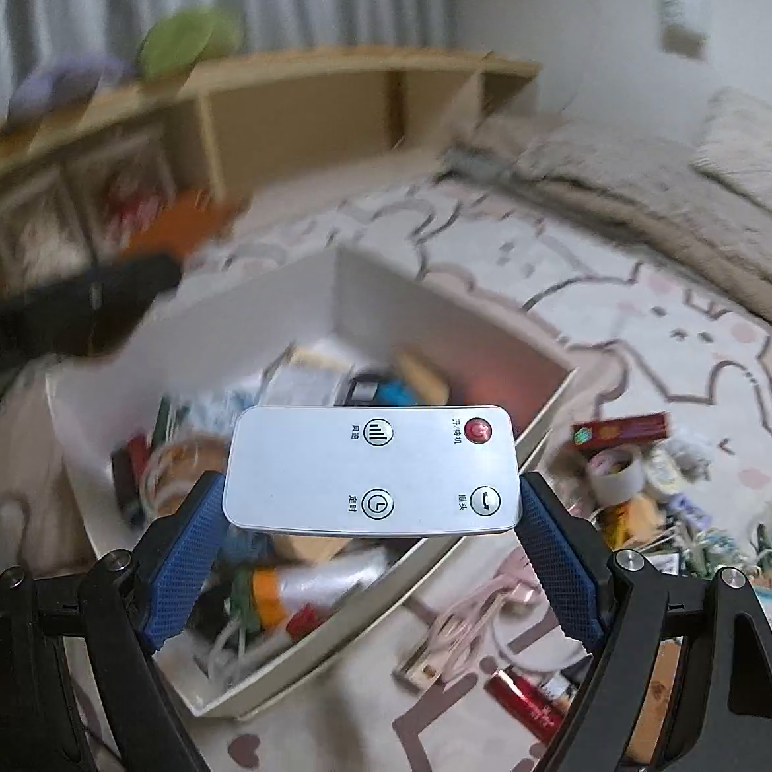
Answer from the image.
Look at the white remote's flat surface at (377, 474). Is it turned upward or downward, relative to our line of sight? Up
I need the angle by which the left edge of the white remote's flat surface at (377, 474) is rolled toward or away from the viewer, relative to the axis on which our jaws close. 0°
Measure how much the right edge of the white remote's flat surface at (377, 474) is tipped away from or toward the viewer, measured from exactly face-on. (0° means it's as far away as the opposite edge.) 0°
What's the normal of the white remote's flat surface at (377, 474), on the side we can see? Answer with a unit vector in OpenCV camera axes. x=0.02, y=-0.57, z=-0.82
